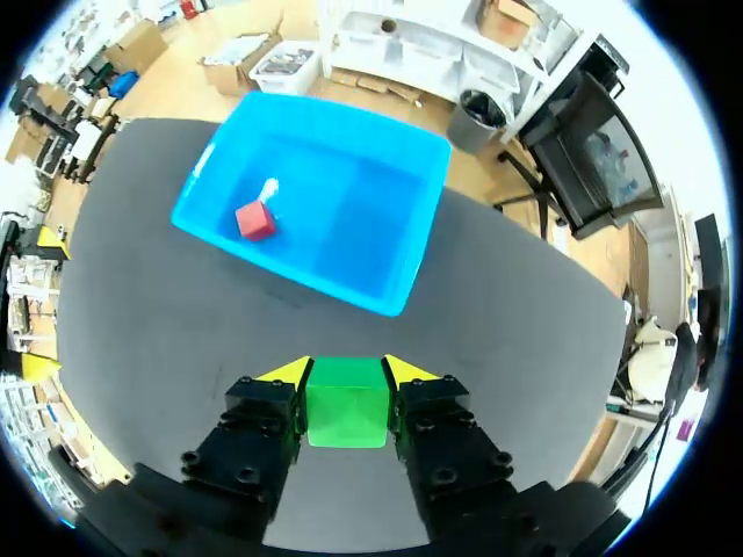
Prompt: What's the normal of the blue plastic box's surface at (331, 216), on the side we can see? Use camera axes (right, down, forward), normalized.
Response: [0.07, -0.09, -0.99]

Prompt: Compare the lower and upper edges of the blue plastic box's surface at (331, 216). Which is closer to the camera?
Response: lower

